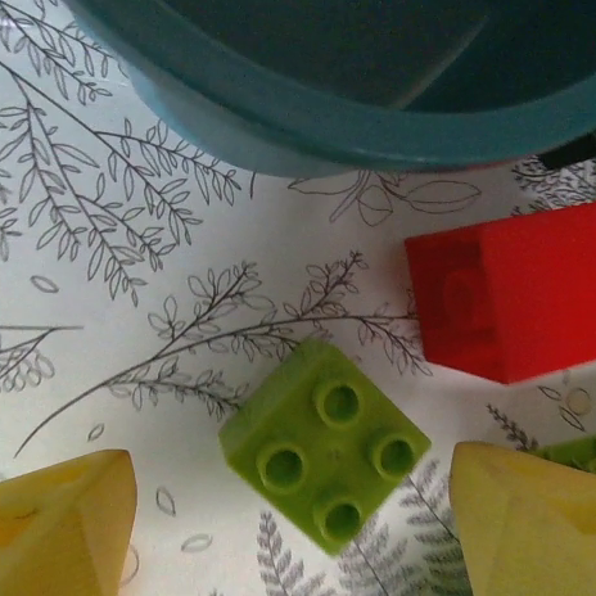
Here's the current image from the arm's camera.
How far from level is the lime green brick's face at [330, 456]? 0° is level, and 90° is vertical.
4 degrees
